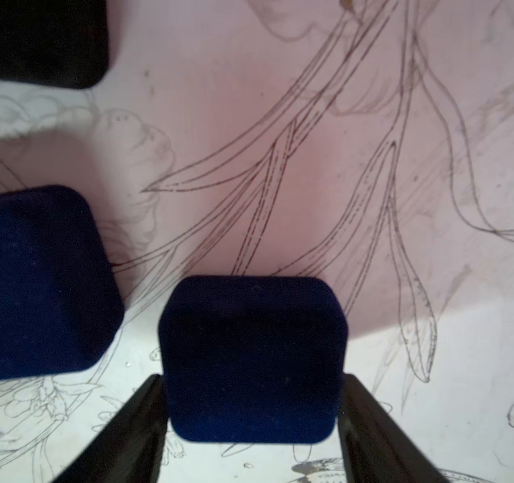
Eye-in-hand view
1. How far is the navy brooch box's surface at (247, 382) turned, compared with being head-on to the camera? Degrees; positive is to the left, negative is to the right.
3
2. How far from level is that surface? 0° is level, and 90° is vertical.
4°
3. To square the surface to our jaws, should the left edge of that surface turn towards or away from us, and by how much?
Turn it 1° towards us
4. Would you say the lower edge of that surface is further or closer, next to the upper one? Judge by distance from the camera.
Further
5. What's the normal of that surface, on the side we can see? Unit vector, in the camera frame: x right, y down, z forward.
[-0.01, 0.32, -0.95]
